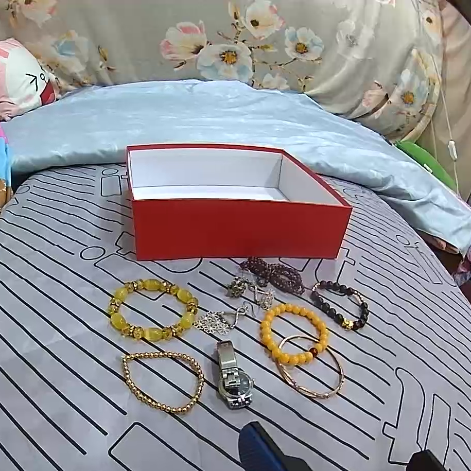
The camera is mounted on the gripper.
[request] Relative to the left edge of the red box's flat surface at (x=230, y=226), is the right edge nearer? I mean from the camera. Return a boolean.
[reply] False
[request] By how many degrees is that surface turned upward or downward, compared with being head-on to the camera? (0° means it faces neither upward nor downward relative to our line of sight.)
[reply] Down by 32°
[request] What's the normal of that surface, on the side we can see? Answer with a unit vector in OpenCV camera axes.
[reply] (0.27, 0.54, -0.79)
